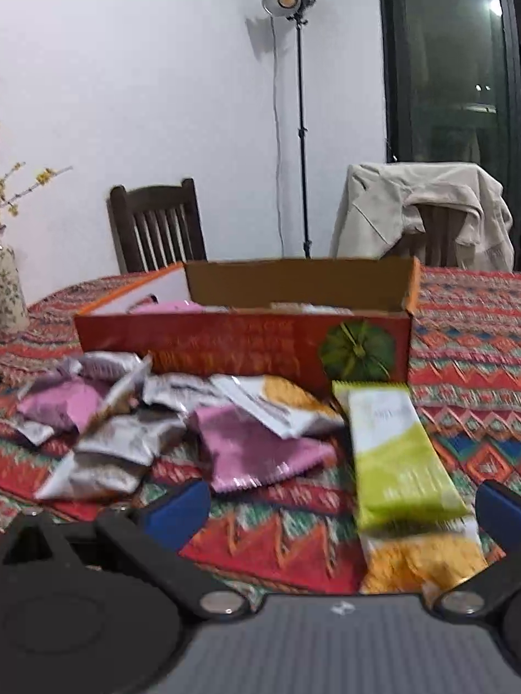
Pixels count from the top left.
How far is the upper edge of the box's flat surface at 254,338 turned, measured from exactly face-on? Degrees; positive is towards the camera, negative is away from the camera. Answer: 26
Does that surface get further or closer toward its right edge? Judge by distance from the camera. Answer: closer
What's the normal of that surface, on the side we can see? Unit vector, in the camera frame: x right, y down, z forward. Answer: (-0.35, 0.43, -0.83)
